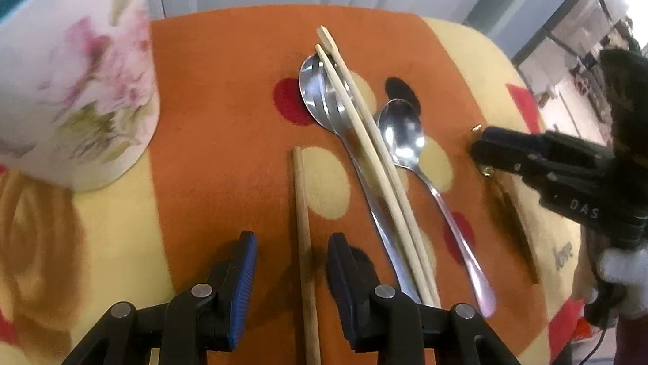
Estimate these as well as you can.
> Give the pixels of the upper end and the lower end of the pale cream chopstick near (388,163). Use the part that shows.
(319,27) and (437,307)
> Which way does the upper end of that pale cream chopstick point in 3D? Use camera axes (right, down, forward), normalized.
(-0.36, -0.92, 0.12)
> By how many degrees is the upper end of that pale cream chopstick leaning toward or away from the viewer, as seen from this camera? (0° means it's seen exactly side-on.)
8 deg away from the viewer
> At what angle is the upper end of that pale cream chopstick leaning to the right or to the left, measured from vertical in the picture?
23 deg to the left
